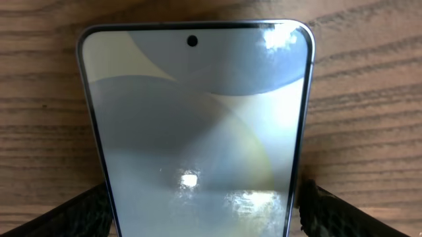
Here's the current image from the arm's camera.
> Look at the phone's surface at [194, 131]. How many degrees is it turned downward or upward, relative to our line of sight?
downward by 23°
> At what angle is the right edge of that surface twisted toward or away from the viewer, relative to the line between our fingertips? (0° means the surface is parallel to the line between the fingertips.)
toward the viewer by 2°
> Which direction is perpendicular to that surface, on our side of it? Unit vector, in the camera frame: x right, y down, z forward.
[-0.03, 0.33, -0.94]
